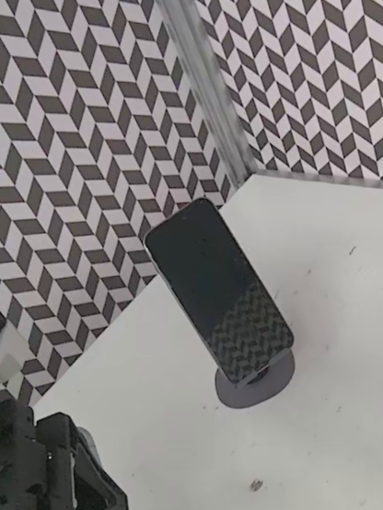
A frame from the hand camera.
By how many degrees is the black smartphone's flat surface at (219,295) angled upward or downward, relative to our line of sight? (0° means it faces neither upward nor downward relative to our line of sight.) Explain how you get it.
Normal (right, down, forward): (0.21, -0.15, -0.97)
Result: 5 degrees up.
